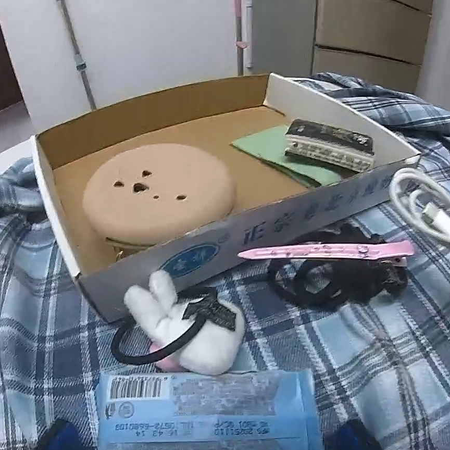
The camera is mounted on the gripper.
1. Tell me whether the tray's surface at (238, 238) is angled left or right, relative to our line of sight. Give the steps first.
Normal (right, down, forward): [0.52, 0.61, -0.59]
Result: Right.
